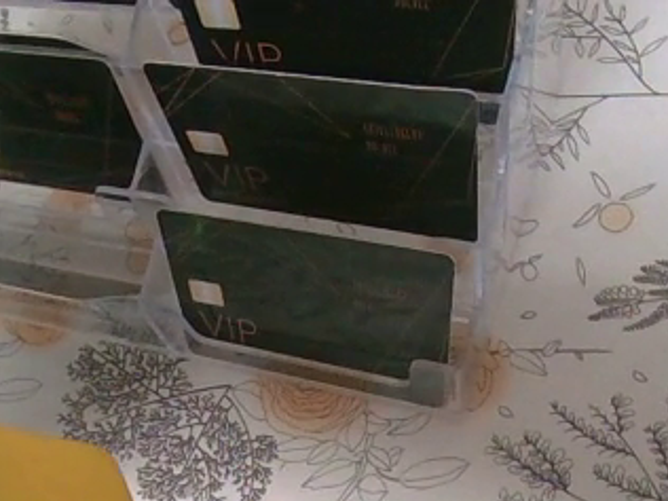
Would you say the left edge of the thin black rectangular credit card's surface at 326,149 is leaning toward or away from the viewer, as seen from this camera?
away from the viewer
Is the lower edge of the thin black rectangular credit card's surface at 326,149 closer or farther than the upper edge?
farther
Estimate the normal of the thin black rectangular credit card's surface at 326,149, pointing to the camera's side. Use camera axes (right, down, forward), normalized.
(-0.32, 0.79, -0.52)
